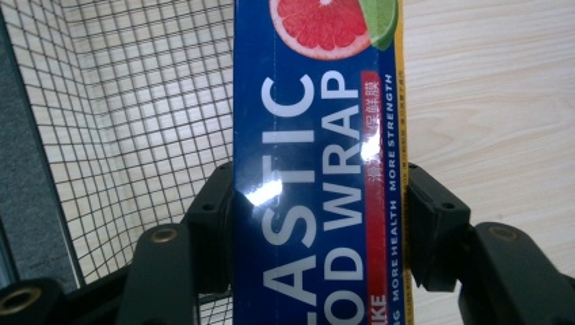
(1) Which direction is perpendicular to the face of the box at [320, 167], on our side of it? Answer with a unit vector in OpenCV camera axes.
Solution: [-0.04, -0.06, -1.00]
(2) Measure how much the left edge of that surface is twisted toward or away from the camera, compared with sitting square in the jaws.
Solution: 2° away from the camera
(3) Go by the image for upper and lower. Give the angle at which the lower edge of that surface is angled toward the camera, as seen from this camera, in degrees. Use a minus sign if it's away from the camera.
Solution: 3
